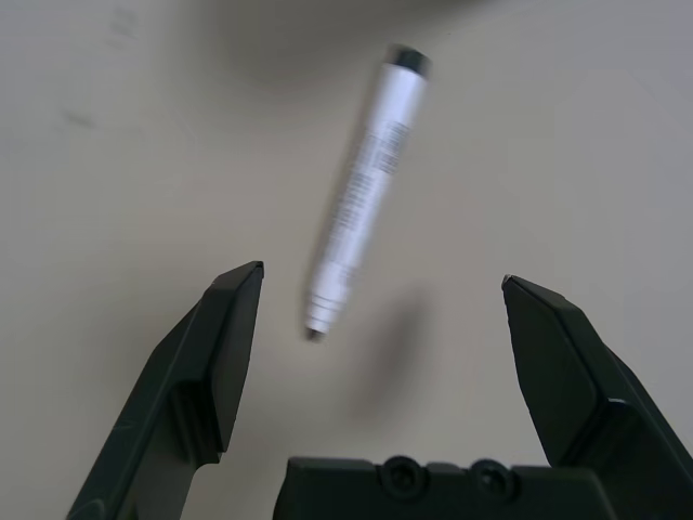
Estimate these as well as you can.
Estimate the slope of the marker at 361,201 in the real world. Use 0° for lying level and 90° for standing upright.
3 degrees

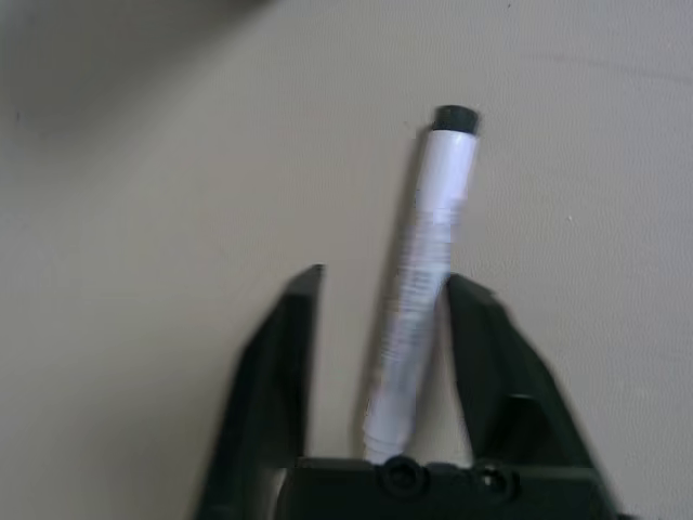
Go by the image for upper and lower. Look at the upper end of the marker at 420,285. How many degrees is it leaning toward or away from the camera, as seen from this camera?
6 degrees toward the camera

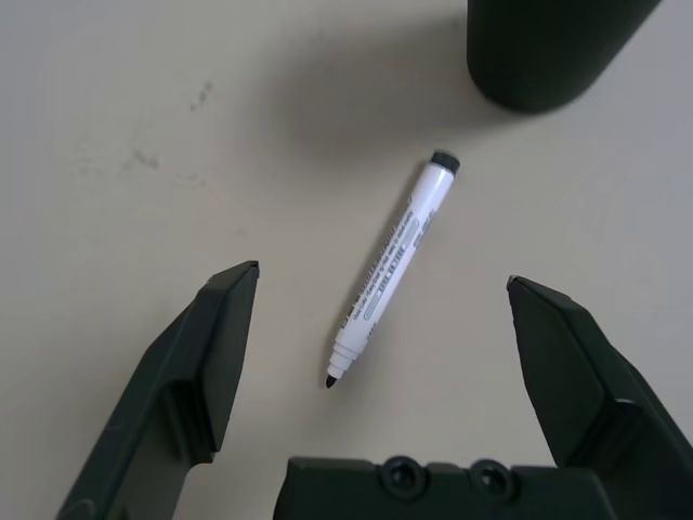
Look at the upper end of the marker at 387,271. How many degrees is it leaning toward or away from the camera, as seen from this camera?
1 degree away from the camera

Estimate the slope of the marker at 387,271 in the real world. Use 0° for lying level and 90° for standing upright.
2 degrees

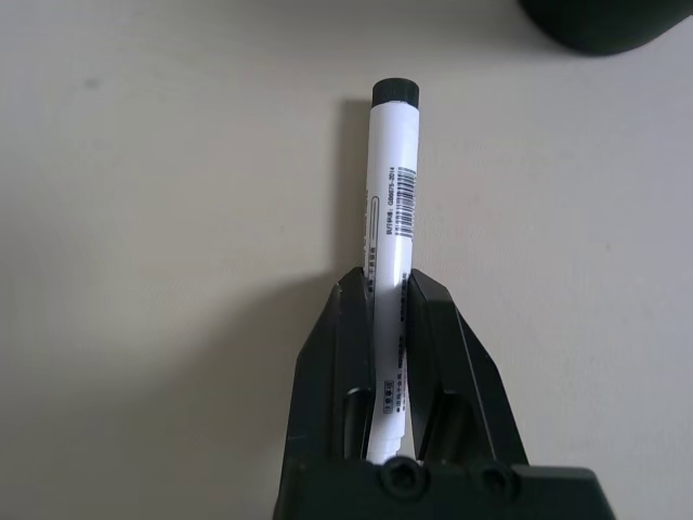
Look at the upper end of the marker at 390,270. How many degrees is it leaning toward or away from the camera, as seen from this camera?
1 degree away from the camera

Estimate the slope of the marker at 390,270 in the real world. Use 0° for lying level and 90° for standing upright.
3 degrees

